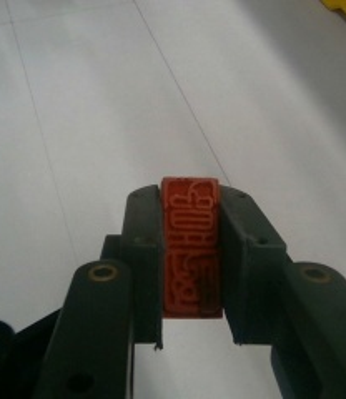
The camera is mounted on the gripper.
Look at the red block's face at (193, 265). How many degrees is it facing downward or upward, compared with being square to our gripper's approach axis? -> 28 degrees up
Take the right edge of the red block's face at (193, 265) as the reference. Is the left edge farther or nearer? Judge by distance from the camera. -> nearer
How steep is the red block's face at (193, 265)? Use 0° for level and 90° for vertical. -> 17 degrees
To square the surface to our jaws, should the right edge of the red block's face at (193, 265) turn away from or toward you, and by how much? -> turn it 2 degrees toward me
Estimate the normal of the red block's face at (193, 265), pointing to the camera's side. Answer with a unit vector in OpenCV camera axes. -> [0.09, -0.18, -0.98]
